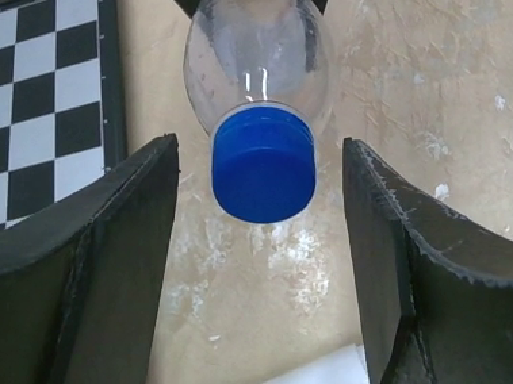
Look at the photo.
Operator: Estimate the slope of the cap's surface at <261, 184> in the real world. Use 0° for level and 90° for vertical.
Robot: 52 deg
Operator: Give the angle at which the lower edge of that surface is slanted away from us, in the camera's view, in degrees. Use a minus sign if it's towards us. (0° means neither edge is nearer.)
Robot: 36
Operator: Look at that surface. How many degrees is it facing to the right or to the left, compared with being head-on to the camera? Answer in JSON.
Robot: {"direction": "none", "degrees": 0}
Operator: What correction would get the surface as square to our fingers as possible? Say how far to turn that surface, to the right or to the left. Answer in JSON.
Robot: {"turn": "left", "degrees": 2}
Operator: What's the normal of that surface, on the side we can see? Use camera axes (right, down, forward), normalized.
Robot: x=0.00, y=0.60, z=-0.80
